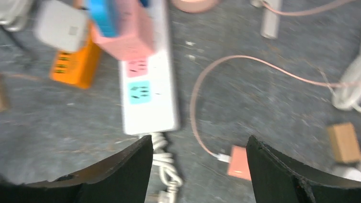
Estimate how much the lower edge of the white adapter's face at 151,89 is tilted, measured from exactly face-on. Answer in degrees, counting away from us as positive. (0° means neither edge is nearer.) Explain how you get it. Normal (right, down, forward): (-0.19, -0.21, -0.96)
Result: -16
